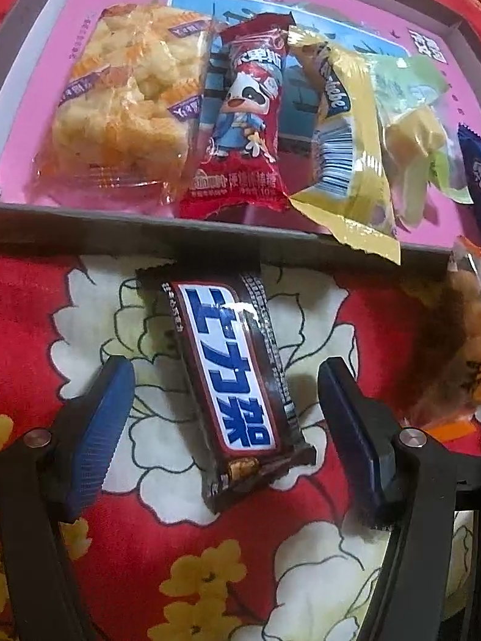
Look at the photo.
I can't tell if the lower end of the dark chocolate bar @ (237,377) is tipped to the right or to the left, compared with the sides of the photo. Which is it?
right
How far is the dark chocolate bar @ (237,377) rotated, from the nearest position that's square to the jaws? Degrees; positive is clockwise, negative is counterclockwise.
-16
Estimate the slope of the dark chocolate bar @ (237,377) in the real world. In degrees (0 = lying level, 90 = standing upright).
7 degrees
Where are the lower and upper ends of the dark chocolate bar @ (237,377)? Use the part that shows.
(271,499) and (205,254)
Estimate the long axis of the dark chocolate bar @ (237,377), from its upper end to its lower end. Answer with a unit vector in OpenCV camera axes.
(0.25, 0.97, 0.02)
